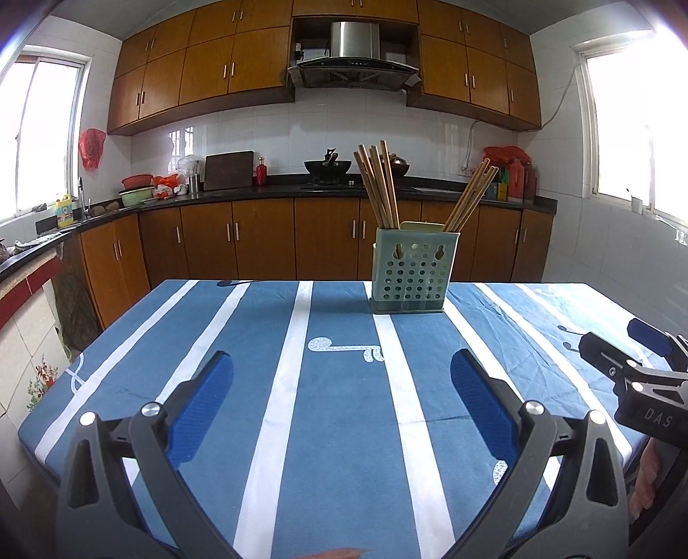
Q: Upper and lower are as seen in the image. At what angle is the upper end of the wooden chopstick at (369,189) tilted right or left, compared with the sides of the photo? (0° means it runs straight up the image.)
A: 19 degrees left
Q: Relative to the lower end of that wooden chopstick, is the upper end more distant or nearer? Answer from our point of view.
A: nearer
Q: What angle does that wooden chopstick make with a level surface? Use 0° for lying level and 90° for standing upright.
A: 62 degrees
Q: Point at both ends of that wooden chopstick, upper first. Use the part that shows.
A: (356,151) and (382,228)
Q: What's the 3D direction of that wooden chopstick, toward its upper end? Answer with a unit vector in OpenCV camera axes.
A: (-0.33, -0.71, -0.62)
